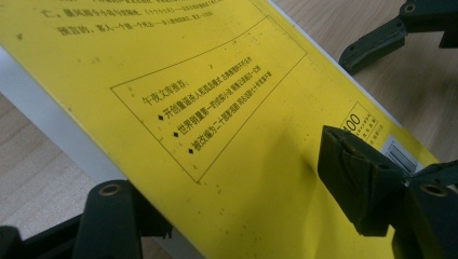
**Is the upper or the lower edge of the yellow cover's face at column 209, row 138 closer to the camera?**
The lower edge.

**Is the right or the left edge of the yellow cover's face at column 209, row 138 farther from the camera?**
The right edge.

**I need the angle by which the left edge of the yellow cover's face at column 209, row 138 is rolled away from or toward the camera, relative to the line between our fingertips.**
Toward the camera by 28 deg.

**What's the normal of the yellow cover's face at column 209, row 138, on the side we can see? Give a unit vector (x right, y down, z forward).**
[0.46, -0.43, -0.78]

